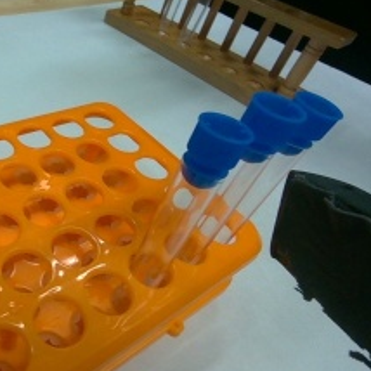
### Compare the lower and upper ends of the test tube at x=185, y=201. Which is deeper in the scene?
lower

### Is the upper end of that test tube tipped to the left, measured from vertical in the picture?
nope

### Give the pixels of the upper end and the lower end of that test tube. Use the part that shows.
x=229, y=117 and x=142, y=282

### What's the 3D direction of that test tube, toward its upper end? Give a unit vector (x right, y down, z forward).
[0.34, -0.70, -0.63]

